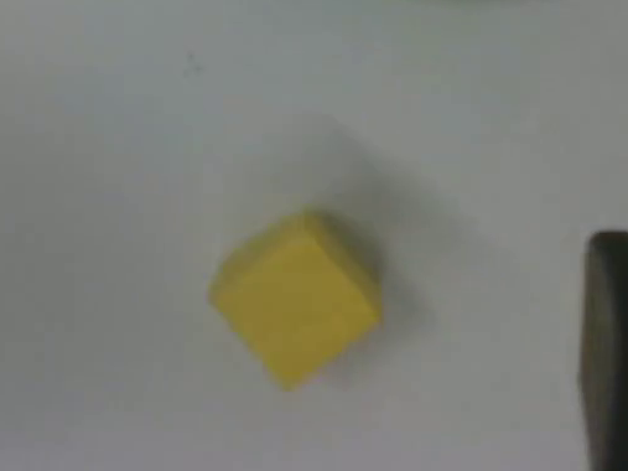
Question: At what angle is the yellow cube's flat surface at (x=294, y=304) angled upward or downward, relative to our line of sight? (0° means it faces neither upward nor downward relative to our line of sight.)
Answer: down by 16 degrees

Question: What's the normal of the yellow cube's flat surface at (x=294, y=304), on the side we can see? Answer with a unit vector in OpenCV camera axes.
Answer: (-0.02, 0.22, -0.97)

